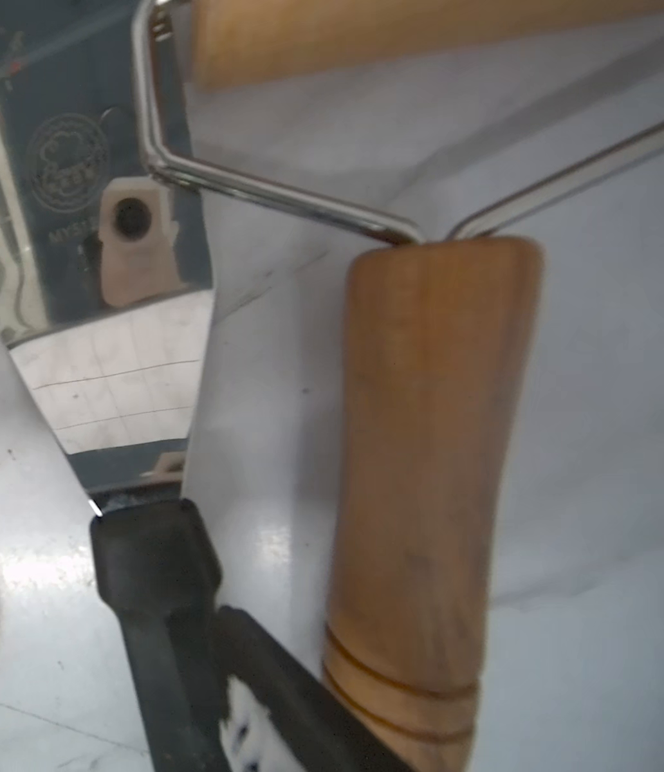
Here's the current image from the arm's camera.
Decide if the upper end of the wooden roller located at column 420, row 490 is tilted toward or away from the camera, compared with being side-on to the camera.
Toward
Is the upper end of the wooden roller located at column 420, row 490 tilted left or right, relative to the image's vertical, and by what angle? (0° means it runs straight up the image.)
Right by 5°
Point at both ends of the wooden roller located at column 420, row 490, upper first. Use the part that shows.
column 443, row 242 and column 394, row 758
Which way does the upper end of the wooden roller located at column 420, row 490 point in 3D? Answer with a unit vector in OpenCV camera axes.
(0.05, -0.99, -0.15)
